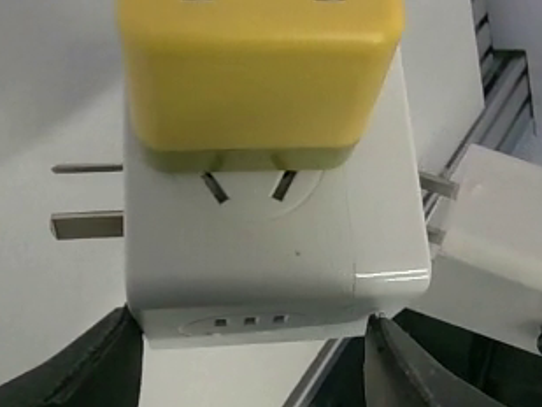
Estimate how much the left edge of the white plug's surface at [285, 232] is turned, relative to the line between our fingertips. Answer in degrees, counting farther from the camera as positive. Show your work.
Normal (right, down, forward): (0.08, -0.22, -0.97)
Line between the fingertips: (1.00, 0.01, -0.03)
Result: -6

